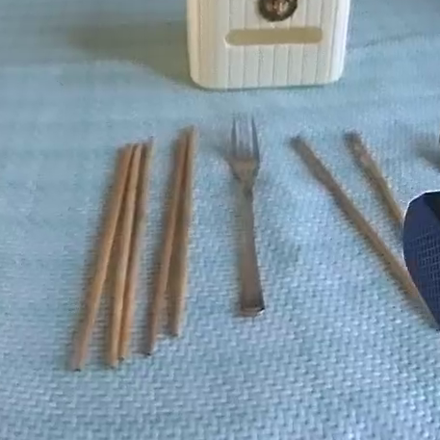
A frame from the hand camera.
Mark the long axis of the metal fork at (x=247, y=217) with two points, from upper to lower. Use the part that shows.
(x=242, y=117) and (x=250, y=316)

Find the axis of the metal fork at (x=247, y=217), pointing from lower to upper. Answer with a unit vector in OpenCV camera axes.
x=0.00, y=-0.69, z=0.73

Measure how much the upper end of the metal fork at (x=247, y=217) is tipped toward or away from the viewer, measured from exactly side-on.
49° away from the viewer

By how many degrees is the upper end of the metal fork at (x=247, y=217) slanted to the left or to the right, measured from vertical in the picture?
2° to the left

